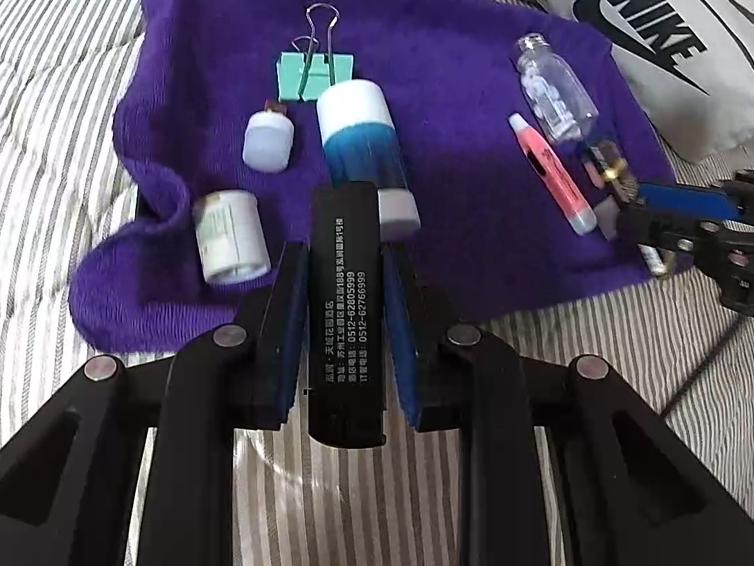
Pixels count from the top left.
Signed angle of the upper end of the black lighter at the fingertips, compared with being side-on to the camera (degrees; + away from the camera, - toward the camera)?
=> 7
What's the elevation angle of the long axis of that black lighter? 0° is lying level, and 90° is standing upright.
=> 4 degrees
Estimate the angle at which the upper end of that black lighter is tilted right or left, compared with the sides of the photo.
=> 0 degrees
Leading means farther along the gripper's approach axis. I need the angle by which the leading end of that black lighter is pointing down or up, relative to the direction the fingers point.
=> up by 45 degrees
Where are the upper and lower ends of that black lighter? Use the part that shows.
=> x=347, y=180 and x=345, y=449
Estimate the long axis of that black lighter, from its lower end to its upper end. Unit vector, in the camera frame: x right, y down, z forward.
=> x=-0.02, y=-0.98, z=0.19
